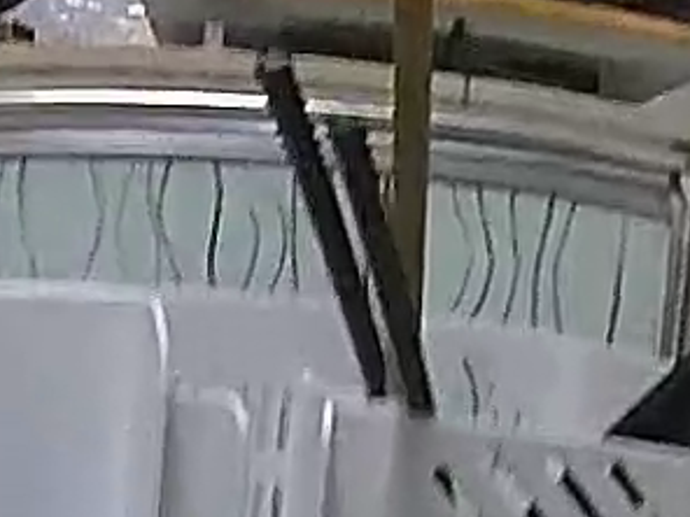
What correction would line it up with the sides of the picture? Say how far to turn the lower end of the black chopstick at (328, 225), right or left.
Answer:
turn it 19° left
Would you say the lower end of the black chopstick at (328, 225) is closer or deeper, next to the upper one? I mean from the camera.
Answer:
deeper
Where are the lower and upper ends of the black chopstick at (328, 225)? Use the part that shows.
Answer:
(384, 398) and (267, 55)
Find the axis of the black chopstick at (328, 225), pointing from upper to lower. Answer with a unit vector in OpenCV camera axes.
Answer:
(0.26, 0.94, 0.20)
